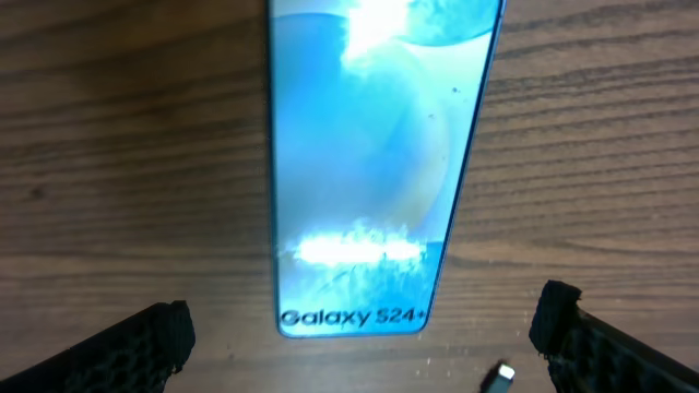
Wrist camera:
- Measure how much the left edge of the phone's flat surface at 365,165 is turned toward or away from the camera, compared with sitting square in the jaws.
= Toward the camera by 7°
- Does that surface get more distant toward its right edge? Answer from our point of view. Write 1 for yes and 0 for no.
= 1
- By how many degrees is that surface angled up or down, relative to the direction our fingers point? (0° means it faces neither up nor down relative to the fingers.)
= Down by 1°
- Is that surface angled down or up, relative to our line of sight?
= Down
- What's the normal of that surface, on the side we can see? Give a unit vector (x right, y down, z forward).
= (0.12, 0.46, -0.88)
